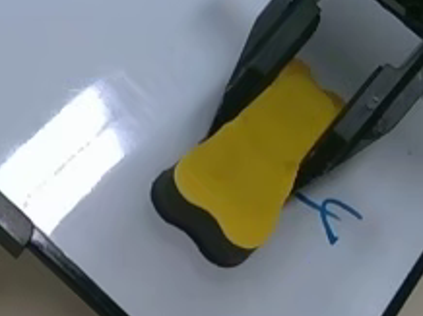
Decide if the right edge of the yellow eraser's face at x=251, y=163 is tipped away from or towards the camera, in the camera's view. away from the camera
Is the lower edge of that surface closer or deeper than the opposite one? closer
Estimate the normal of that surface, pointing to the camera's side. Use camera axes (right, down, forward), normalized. (0.35, -0.42, -0.84)
